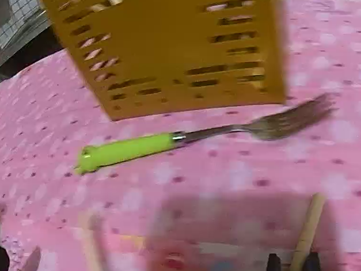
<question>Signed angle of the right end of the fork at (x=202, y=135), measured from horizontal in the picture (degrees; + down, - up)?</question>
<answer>-10</answer>
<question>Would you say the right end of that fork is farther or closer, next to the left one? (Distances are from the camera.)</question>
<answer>Closer.</answer>
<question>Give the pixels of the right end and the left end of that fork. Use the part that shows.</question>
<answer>(x=334, y=117) and (x=73, y=162)</answer>
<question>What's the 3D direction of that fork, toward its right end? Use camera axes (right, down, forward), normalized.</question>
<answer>[0.95, -0.16, -0.27]</answer>
